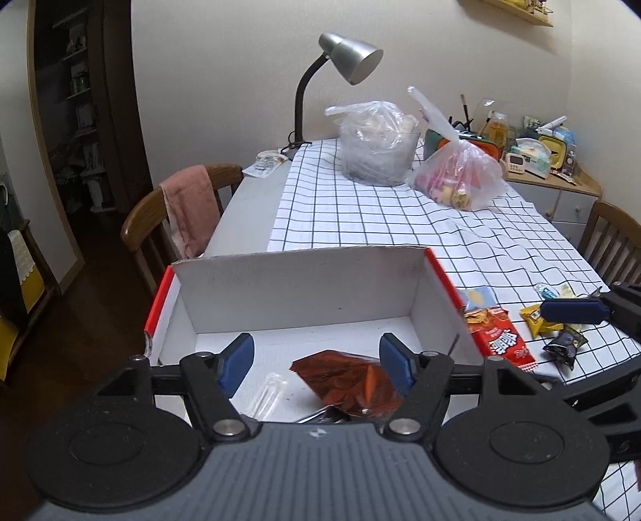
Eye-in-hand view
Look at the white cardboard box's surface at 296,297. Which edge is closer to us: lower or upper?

upper

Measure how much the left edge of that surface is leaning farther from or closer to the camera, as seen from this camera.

5 degrees closer

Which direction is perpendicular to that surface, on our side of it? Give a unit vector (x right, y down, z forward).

(0.13, 0.54, -0.83)

